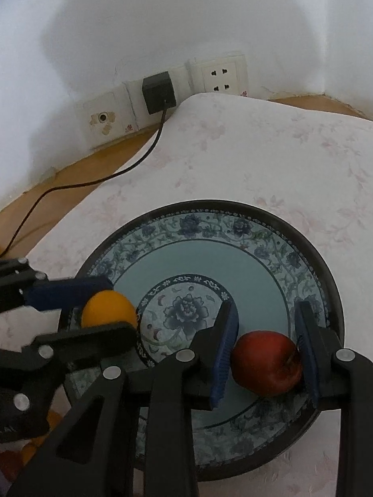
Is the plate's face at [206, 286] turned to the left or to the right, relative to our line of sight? To the left.
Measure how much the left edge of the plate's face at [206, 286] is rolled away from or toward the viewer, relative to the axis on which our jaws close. 3 deg away from the viewer.
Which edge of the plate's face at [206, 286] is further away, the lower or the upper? The upper edge.
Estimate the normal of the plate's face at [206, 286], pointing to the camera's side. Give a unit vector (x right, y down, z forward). x=-0.31, y=-0.58, z=-0.75
